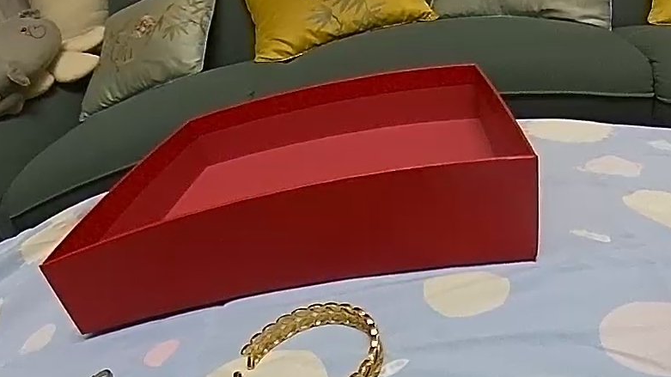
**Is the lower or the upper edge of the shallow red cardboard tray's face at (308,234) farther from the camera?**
lower

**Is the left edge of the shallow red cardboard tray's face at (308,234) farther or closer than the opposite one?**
farther

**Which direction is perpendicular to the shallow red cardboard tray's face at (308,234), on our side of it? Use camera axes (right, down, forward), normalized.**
(-0.11, 0.41, -0.90)

